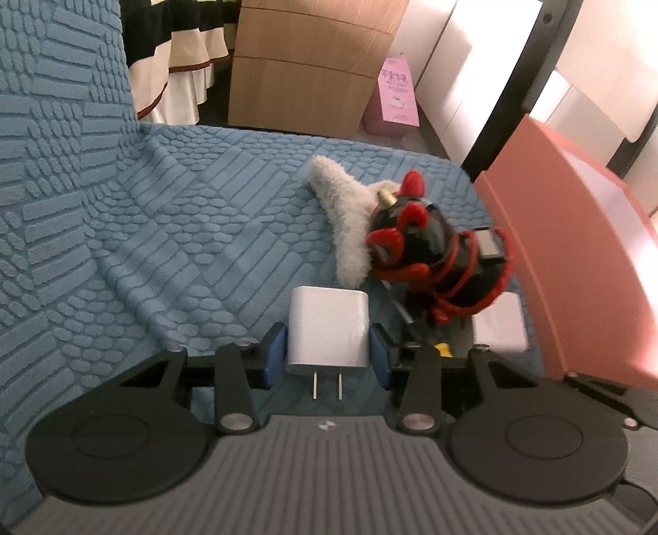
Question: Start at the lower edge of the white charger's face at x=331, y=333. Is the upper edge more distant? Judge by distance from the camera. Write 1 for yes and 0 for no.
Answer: 1

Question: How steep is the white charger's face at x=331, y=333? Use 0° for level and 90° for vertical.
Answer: 5 deg

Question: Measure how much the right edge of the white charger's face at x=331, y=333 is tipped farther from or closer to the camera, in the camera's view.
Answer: farther by 10 deg

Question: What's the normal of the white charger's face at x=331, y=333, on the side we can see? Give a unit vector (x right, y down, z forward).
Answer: x=0.15, y=-0.49, z=-0.86

